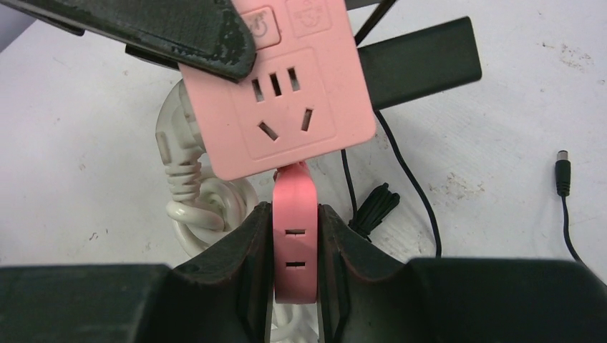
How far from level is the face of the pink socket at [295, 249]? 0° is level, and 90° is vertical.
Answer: 32°
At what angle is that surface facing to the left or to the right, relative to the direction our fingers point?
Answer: 0°
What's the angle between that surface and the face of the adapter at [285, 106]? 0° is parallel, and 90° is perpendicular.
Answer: 3°
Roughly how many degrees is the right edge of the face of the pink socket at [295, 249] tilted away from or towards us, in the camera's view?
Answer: 0°
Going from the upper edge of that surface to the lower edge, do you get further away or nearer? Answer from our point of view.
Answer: further away
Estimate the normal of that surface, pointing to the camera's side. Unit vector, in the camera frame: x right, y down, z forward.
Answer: [0.02, 0.15, -0.99]
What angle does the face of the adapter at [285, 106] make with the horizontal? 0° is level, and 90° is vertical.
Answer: 35°
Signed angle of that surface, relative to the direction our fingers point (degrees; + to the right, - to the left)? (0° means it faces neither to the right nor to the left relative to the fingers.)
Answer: 1
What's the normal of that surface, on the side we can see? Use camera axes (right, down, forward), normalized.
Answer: [0.03, 0.21, -0.98]
